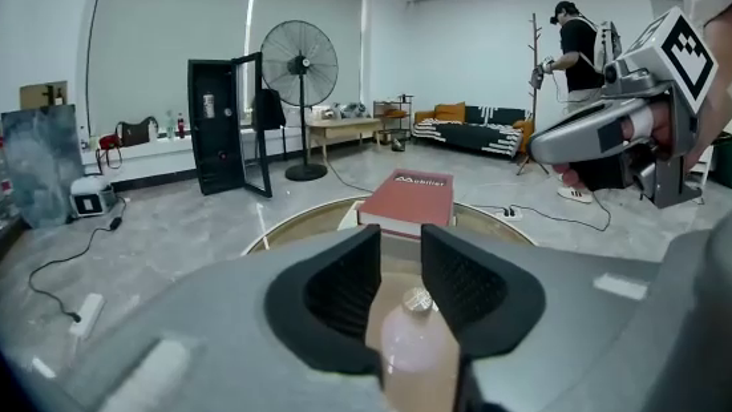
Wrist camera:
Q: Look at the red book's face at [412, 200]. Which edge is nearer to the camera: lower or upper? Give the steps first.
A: Normal (right, down, forward): [-0.02, -0.85, -0.52]
Result: The lower edge.
